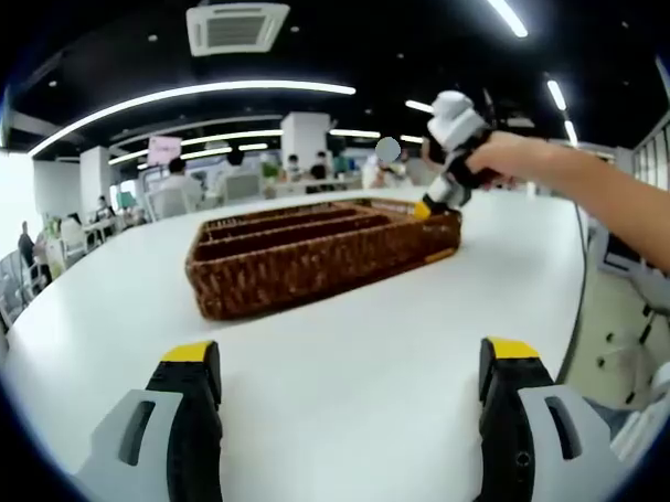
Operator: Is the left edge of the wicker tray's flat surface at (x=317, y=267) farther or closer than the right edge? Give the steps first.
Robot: Normal (right, down, forward): [0.47, 0.22, -0.86]
Result: closer
